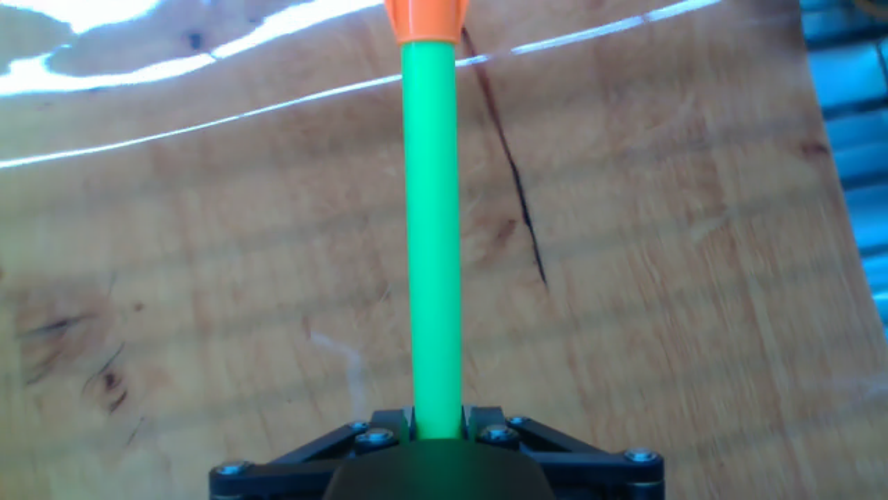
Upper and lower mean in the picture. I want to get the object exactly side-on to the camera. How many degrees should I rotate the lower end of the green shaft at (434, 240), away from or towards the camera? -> Turn it 5 degrees towards the camera
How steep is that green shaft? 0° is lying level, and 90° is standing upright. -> 7 degrees
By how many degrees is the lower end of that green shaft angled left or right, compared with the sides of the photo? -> 2 degrees right
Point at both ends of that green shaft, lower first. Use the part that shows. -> (441, 438) and (427, 41)
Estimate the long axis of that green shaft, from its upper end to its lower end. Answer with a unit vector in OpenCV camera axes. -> x=0.03, y=1.00, z=0.09
